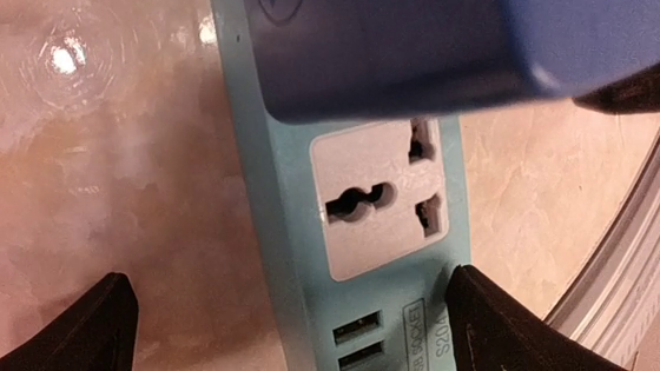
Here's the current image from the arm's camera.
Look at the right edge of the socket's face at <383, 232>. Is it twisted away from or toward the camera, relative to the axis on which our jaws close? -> away from the camera
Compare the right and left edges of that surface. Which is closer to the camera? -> the left edge
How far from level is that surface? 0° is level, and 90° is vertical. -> 2 degrees
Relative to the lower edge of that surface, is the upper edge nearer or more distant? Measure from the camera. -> nearer
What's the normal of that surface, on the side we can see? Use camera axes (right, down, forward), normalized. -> [0.41, 0.19, -0.89]
